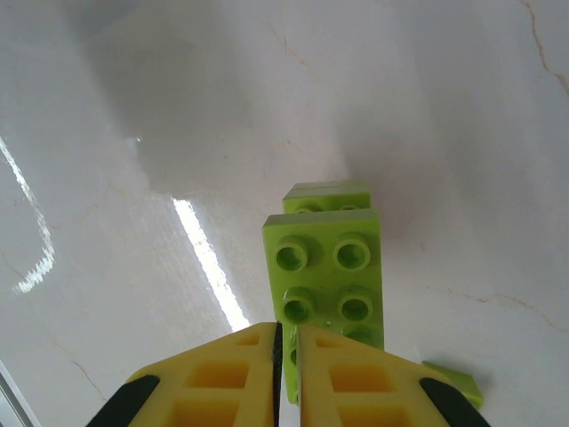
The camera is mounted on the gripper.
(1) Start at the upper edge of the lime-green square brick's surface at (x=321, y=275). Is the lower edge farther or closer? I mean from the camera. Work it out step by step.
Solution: Normal (right, down, forward): (-0.11, 0.27, -0.96)
Result: Farther
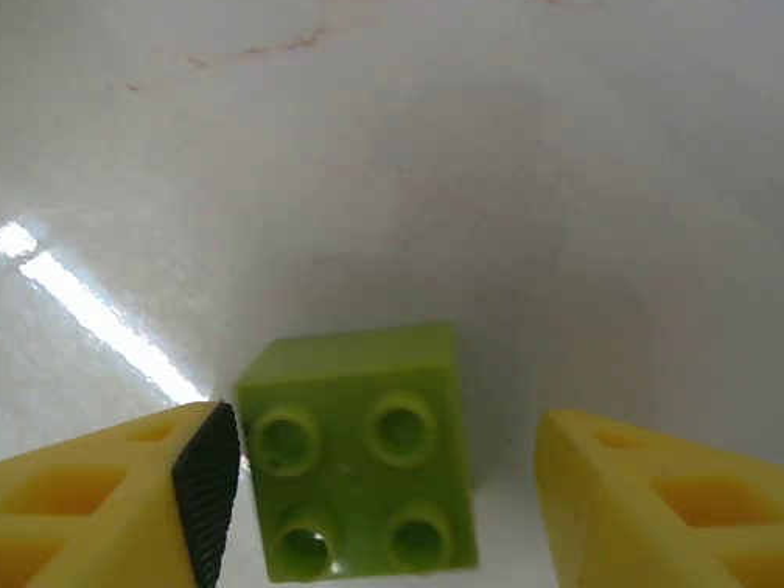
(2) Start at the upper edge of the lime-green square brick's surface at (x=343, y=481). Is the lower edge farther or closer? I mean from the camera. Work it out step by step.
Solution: Normal (right, down, forward): (-0.08, 0.20, -0.98)
Result: Farther
